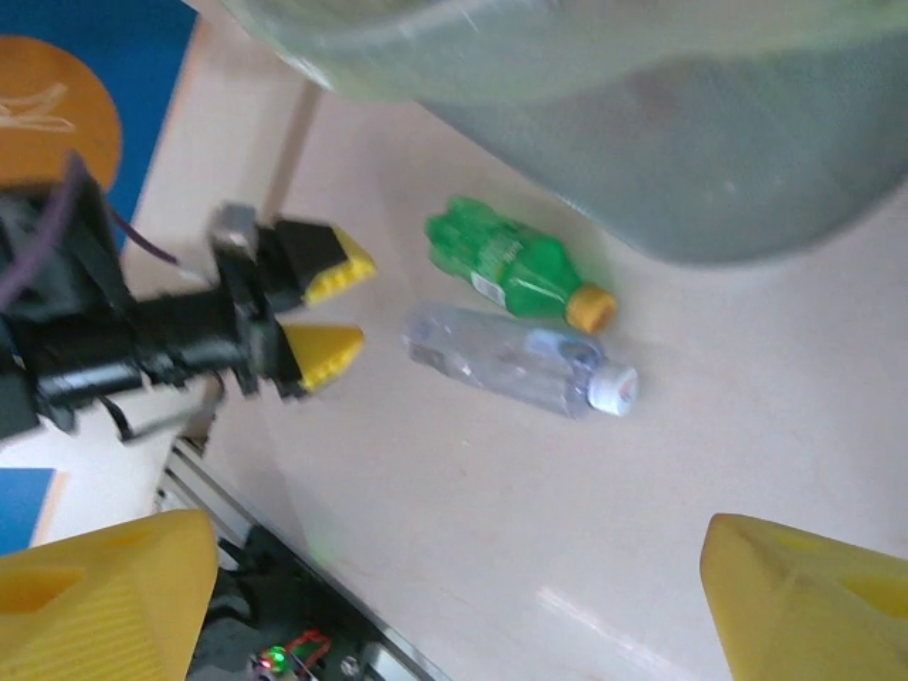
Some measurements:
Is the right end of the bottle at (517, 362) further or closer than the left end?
closer
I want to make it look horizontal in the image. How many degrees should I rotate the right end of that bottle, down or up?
turn it up by 18°
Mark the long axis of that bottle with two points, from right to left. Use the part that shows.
(635, 400) and (405, 326)
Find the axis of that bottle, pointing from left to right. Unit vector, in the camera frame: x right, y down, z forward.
x=0.63, y=0.20, z=-0.75
